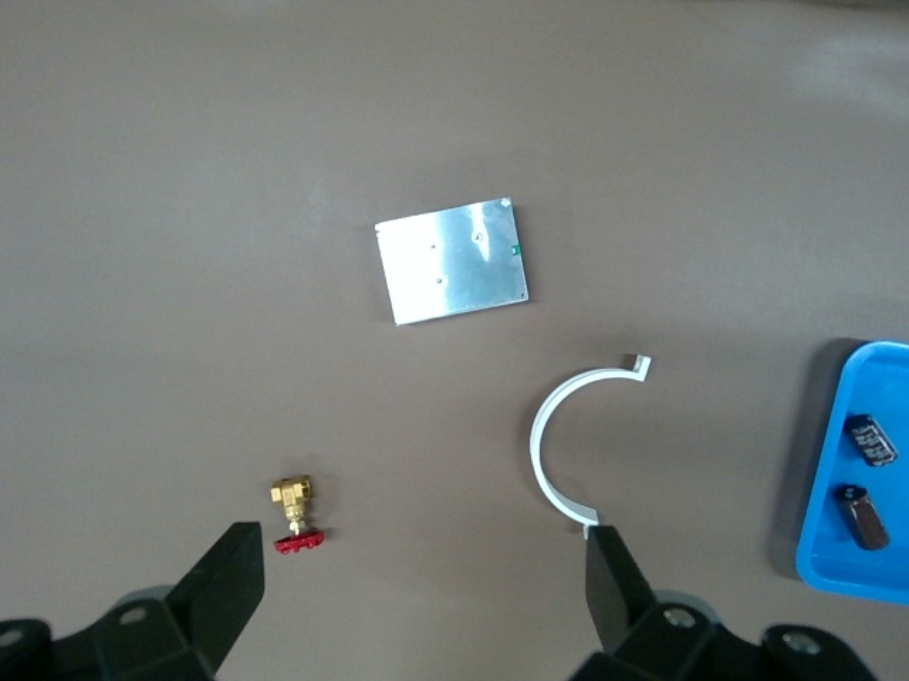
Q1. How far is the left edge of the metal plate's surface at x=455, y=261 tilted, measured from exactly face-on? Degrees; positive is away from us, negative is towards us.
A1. 2

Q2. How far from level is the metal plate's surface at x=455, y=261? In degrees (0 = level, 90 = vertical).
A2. 2°.

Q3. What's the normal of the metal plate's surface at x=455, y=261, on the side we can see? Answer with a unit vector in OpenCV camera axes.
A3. (-0.03, 0.14, -0.99)

